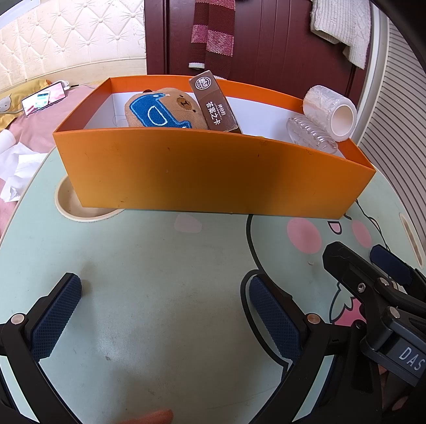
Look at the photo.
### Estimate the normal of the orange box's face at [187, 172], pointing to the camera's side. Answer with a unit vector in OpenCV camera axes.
x=0.14, y=0.79, z=-0.60

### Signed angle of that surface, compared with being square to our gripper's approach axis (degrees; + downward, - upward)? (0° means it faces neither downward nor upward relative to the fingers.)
39

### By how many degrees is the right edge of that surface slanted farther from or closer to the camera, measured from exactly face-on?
5 degrees farther

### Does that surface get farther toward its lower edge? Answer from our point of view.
yes

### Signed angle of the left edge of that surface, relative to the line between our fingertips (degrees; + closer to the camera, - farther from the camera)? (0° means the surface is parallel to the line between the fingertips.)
-1

